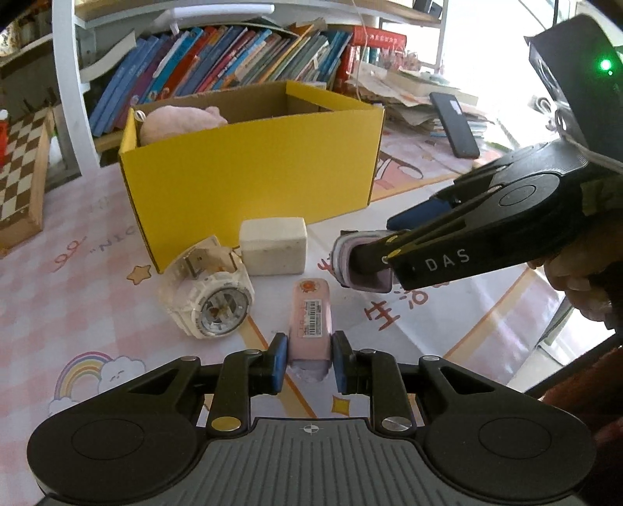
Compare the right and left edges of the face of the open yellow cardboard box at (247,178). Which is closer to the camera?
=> the left edge
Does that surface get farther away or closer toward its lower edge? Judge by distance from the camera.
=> farther away
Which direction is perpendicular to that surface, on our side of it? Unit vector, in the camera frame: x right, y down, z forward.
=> (0.50, 0.60, -0.62)
